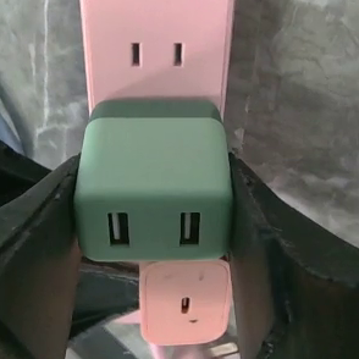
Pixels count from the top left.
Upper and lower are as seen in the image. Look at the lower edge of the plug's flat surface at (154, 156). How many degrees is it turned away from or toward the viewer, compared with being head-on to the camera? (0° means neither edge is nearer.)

Toward by 42 degrees

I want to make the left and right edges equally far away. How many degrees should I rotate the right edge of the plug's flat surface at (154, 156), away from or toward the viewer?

Turn it away from the viewer by 3 degrees

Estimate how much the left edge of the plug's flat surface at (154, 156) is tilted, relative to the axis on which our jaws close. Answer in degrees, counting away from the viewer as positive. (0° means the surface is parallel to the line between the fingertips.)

0

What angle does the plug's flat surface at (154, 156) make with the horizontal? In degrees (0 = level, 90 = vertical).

86 degrees

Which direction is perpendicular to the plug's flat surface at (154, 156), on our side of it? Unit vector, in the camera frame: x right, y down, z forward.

x=0.00, y=-0.64, z=-0.77

